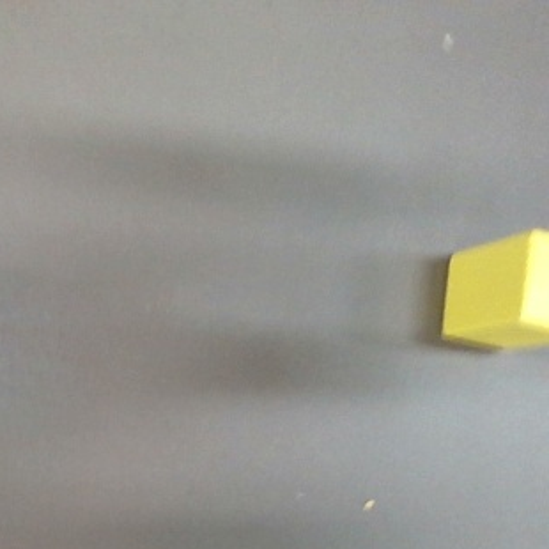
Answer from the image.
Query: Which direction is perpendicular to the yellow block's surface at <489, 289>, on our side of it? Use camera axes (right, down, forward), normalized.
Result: (-0.75, -0.22, -0.62)
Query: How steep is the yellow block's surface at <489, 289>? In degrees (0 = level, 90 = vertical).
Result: 84°
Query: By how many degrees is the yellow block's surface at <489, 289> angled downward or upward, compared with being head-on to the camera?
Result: 16° up
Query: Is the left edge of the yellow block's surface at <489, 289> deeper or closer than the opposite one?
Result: deeper
